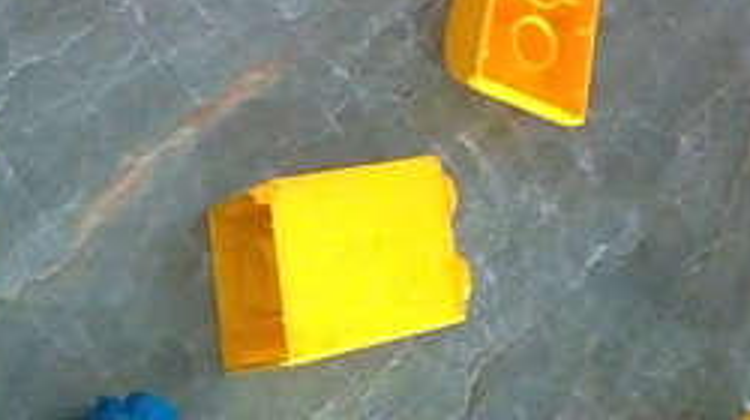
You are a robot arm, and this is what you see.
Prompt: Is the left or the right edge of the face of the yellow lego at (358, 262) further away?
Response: Right.

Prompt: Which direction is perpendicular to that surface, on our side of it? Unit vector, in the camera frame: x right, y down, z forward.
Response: [0.47, -0.11, -0.88]

